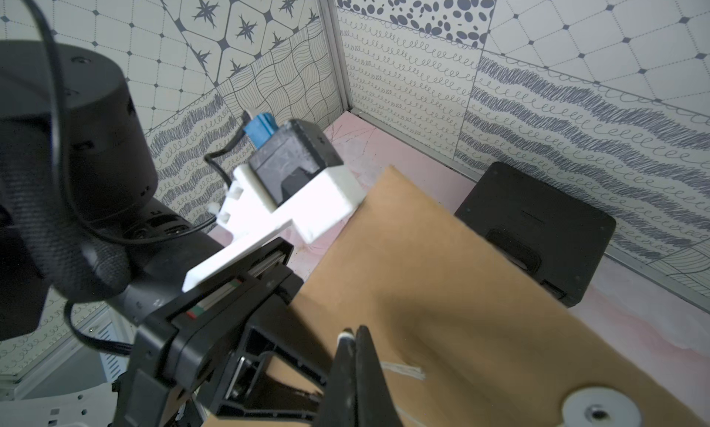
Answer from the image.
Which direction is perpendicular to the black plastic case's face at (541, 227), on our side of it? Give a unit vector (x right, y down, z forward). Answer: [-0.14, -0.49, -0.86]
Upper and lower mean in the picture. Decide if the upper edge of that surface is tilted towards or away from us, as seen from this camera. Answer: away from us
